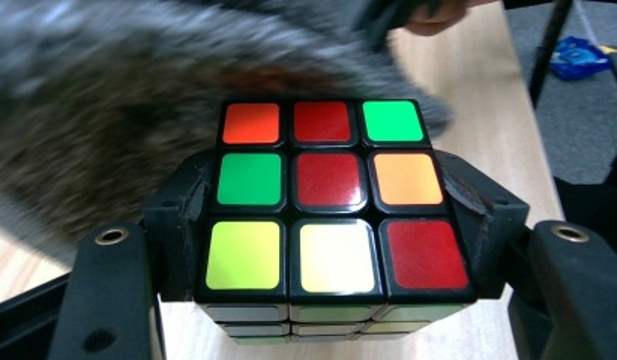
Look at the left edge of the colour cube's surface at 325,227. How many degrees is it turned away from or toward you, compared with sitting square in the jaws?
away by 1 degree

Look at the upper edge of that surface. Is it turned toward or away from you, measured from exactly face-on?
away

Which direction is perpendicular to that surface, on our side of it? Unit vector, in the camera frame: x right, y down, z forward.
x=0.01, y=-0.54, z=-0.84

